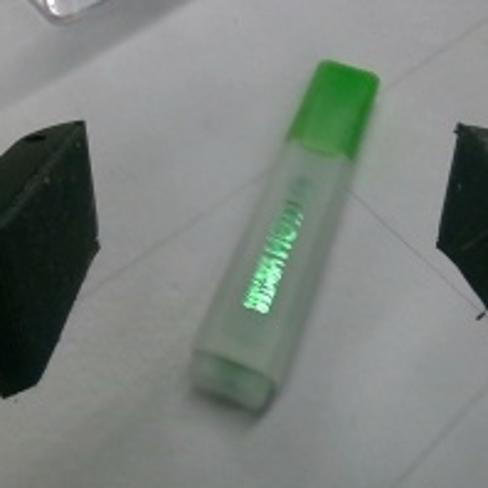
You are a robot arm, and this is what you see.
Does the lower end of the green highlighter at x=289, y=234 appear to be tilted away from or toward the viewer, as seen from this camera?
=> Toward.
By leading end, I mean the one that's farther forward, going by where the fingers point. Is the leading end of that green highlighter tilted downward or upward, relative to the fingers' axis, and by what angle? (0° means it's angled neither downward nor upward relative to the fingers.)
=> Up by 42°.
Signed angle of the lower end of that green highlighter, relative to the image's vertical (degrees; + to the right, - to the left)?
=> -20
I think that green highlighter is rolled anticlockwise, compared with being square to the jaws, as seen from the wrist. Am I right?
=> Nope.
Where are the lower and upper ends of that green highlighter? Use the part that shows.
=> x=228, y=403 and x=350, y=65
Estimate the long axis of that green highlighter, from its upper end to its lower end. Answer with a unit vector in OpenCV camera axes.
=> (-0.34, 0.84, -0.42)
